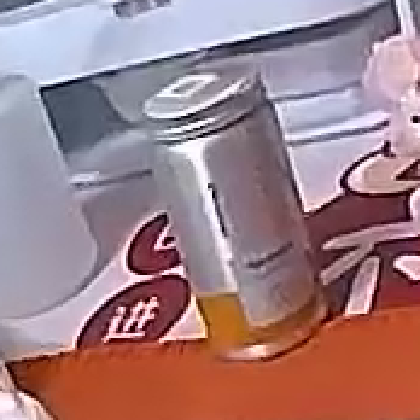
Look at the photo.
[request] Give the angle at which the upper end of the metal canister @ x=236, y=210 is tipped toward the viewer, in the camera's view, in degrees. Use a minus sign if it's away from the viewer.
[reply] 20
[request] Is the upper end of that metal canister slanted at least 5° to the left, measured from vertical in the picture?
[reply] Yes
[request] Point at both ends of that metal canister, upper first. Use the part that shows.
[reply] x=196, y=69 and x=281, y=351
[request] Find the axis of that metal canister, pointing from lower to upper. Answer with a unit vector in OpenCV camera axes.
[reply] (-0.31, -0.89, -0.33)
